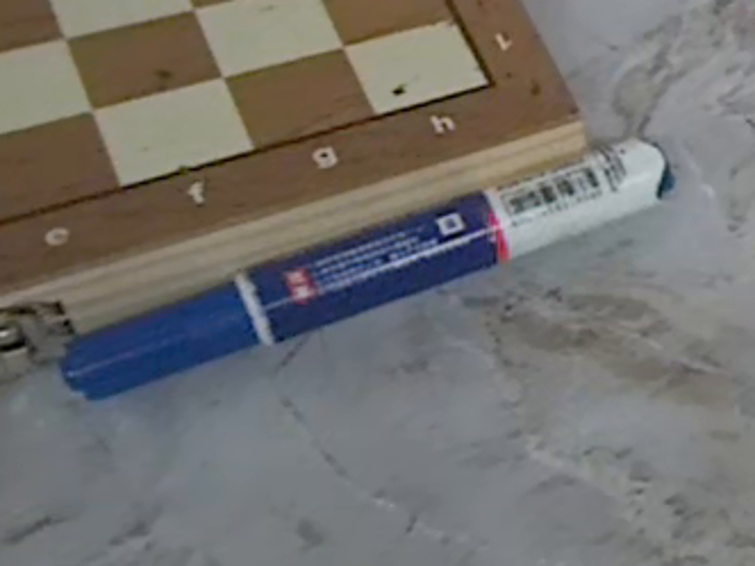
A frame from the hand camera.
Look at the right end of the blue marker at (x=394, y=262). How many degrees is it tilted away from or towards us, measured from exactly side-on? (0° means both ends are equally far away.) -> Away from us by 2°
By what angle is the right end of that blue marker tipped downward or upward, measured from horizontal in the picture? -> Upward by 19°
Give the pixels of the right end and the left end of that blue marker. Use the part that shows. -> (x=668, y=168) and (x=62, y=377)
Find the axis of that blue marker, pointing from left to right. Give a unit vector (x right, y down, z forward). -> (0.94, -0.34, 0.02)
